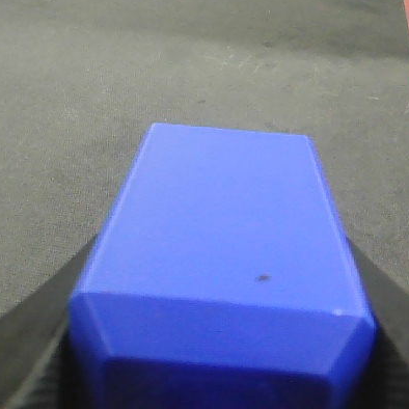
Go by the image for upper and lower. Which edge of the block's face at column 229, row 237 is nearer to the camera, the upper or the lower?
lower

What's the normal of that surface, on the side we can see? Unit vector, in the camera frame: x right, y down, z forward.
x=0.05, y=-0.86, z=-0.52

